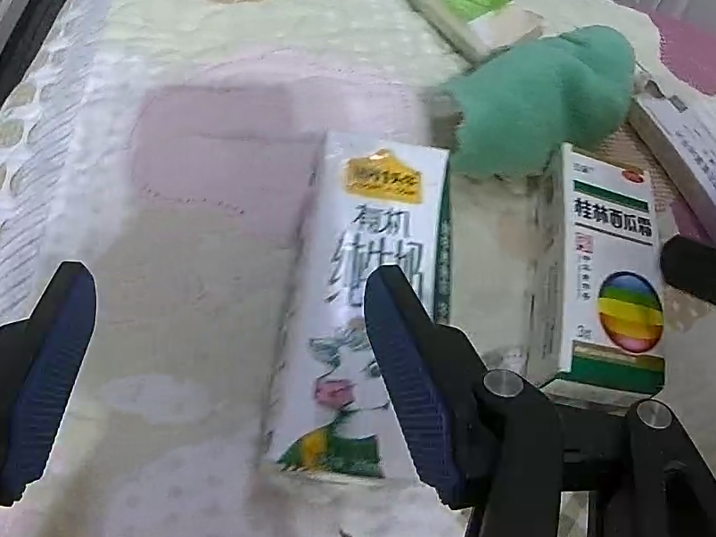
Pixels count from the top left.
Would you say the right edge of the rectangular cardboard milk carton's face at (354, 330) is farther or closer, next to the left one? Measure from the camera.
Farther
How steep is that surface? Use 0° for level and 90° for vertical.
4 deg
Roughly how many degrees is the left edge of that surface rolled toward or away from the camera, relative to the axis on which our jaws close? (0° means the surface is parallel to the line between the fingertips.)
4 deg away
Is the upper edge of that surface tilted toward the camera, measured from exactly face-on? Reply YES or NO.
NO
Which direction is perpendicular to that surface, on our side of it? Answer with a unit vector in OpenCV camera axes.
x=0.15, y=-0.43, z=-0.89
